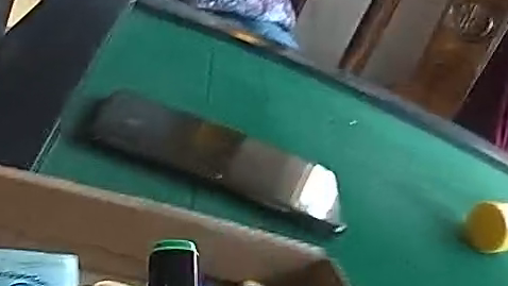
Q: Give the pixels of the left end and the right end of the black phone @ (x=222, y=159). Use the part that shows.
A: (x=93, y=110) and (x=349, y=214)
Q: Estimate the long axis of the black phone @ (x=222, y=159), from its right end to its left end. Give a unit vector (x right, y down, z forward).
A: [-0.92, -0.38, -0.12]
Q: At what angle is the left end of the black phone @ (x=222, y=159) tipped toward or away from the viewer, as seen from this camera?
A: toward by 5°
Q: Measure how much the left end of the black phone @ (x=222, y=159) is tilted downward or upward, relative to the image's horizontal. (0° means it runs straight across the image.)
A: up by 22°
